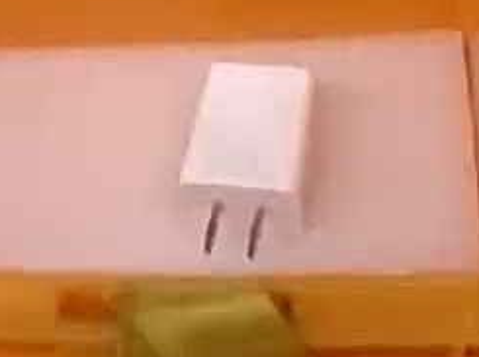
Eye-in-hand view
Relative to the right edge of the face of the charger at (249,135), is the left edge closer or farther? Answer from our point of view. farther
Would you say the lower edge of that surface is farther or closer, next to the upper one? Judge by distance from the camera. closer
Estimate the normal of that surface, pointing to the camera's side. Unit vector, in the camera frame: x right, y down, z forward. [-0.12, -0.58, -0.81]
